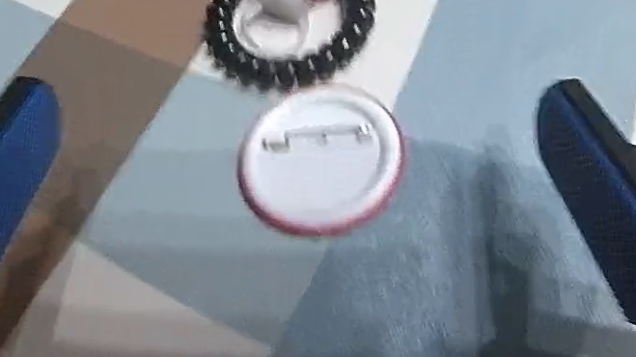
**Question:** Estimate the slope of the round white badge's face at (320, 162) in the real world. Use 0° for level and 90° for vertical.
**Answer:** 1°.

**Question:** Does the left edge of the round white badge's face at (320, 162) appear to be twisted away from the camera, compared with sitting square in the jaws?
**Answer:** Yes.

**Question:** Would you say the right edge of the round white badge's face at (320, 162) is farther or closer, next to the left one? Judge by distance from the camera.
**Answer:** Closer.

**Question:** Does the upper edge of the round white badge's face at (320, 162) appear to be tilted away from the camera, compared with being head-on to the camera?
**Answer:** Yes.

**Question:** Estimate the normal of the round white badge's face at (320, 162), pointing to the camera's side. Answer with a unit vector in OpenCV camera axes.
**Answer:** [-0.19, -0.37, -0.91]

